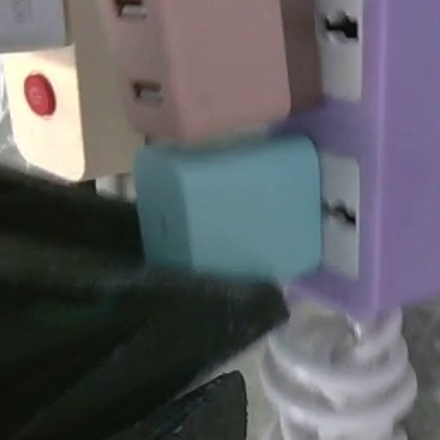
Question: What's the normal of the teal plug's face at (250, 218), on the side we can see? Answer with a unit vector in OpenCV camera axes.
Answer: x=0.46, y=0.24, z=-0.86

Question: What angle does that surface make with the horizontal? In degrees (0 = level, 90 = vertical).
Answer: 73 degrees

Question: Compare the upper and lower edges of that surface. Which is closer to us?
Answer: the upper edge

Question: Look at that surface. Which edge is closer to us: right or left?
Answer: the left edge

